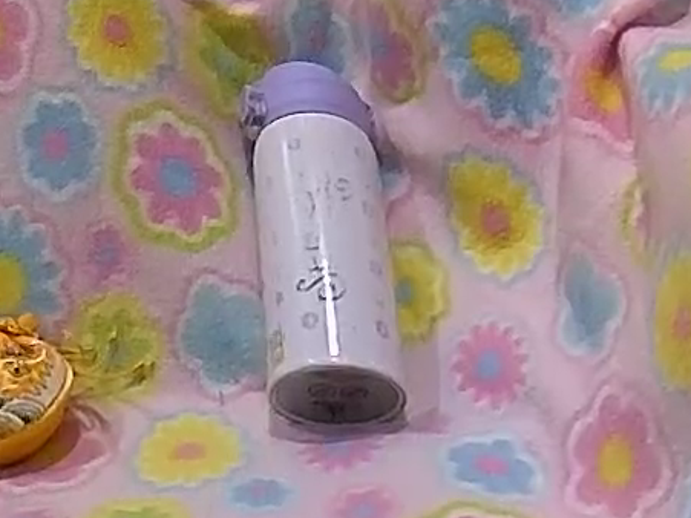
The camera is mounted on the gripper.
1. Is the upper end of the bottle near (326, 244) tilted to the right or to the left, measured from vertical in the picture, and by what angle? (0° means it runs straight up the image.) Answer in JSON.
{"direction": "left", "degrees": 6}
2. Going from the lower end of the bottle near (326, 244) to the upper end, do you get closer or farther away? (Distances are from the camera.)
farther away
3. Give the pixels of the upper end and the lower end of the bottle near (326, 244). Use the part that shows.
(301, 61) and (340, 429)
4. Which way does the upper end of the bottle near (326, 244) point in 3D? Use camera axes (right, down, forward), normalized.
[-0.05, -0.82, 0.56]
